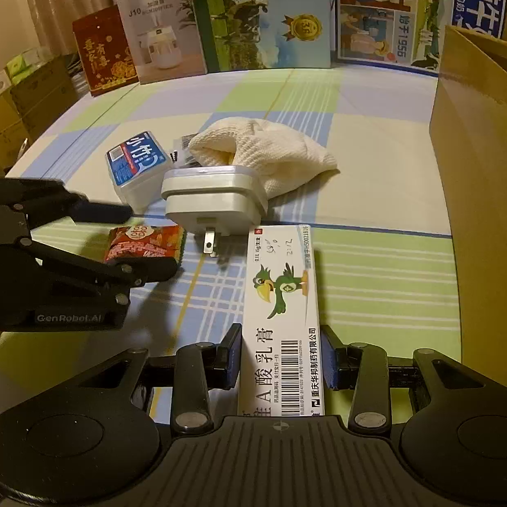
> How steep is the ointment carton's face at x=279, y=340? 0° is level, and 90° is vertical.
1 degree.
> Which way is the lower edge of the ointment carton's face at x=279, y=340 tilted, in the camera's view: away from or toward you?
Toward.
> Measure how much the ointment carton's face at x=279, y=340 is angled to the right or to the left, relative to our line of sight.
3 degrees left.
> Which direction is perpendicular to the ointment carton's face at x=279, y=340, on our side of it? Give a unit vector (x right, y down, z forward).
x=-0.12, y=-0.60, z=-0.79
